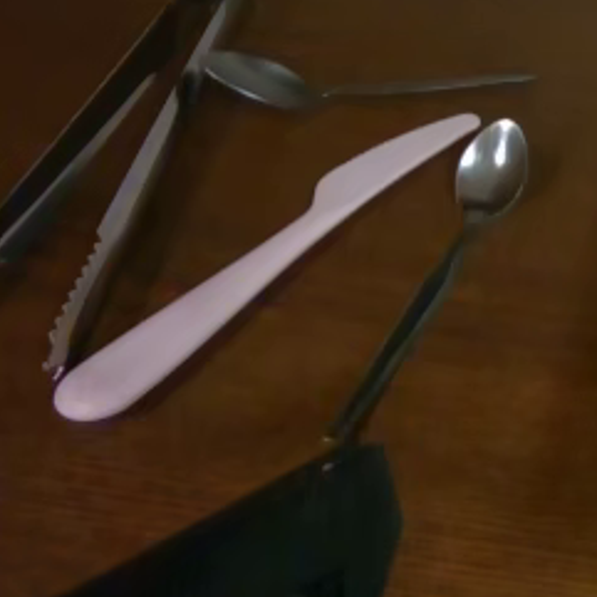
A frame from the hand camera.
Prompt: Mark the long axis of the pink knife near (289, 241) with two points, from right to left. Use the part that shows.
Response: (463, 101) and (69, 417)

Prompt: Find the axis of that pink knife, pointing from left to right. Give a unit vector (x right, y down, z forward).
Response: (0.64, -0.65, 0.42)

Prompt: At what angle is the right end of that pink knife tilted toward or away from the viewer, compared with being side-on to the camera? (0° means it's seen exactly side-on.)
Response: away by 28 degrees

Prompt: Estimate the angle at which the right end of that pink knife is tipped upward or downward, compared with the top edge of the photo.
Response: up by 39 degrees

